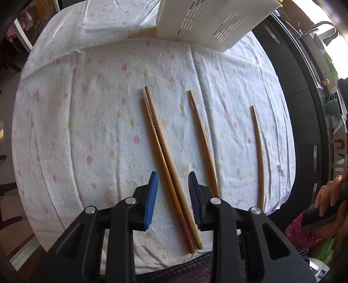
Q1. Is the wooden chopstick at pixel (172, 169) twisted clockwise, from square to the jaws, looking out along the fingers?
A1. No.

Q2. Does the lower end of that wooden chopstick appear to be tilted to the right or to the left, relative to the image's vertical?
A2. To the right.

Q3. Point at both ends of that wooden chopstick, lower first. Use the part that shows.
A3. (200, 249) and (145, 86)

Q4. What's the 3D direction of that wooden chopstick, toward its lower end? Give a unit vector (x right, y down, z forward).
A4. [0.31, 0.95, 0.01]

